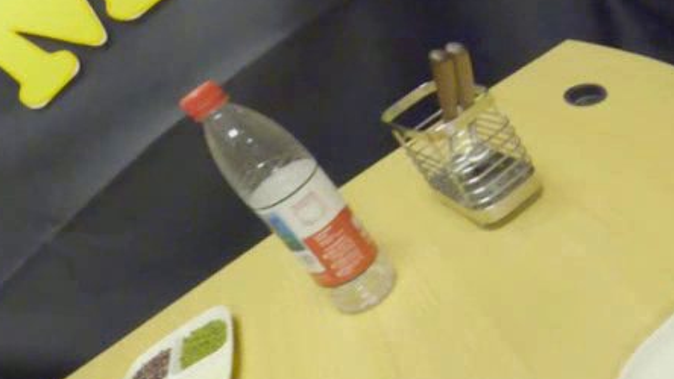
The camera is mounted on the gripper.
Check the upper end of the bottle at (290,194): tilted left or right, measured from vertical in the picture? left
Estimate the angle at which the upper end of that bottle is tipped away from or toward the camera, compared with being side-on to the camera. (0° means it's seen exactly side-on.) toward the camera by 12°
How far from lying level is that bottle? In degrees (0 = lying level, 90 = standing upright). 81°
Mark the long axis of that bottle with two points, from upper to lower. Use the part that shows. (193,91) and (373,306)
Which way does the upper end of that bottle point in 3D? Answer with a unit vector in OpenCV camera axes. [-0.54, -0.81, -0.23]
